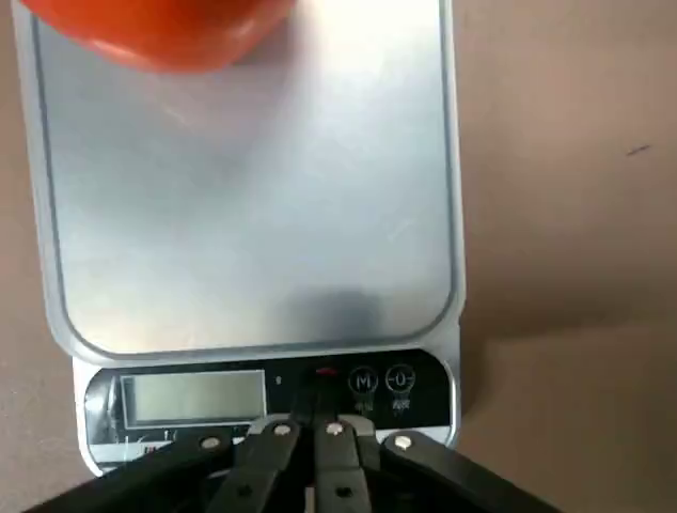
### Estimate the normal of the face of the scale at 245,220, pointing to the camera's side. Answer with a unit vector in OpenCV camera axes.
(0.05, 0.05, -1.00)

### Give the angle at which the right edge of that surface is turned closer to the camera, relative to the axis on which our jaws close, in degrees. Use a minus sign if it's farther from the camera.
-5

